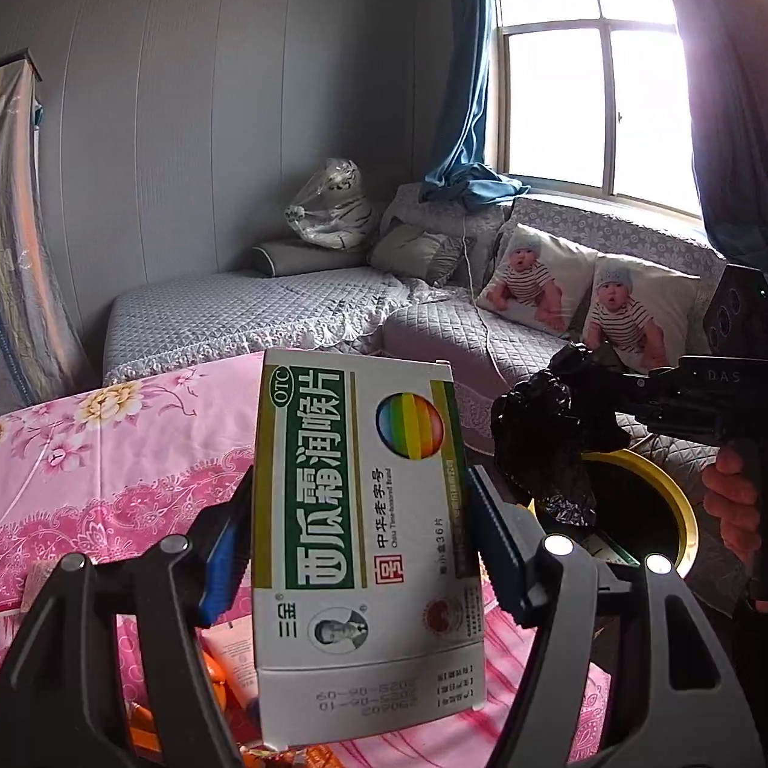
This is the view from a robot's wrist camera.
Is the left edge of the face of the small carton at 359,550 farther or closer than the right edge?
closer
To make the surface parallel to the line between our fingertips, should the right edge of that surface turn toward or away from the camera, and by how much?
turn it 16 degrees toward the camera
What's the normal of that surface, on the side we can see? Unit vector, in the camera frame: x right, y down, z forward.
[0.32, -0.48, -0.82]
